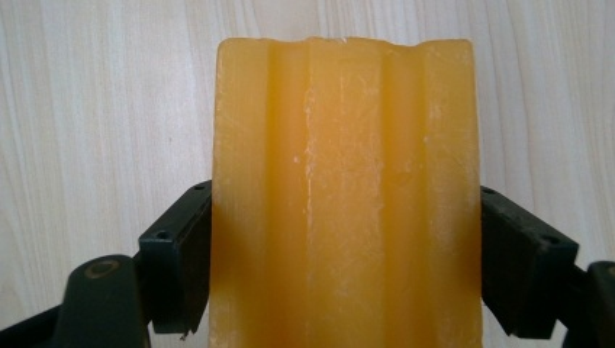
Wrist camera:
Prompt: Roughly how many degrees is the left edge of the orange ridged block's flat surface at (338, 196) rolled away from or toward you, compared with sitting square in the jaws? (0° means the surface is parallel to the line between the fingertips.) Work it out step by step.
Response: Normal (right, down, forward): (-0.03, -0.06, -1.00)
Line between the fingertips: (1.00, 0.01, 0.01)
Result: 2 degrees away from me

